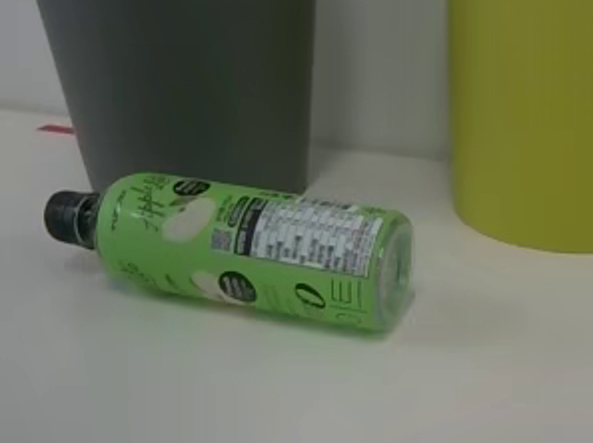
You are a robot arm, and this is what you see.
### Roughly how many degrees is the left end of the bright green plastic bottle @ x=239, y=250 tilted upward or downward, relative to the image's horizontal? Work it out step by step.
Ends: left x=45, y=215; right x=411, y=281
Result: 10° up

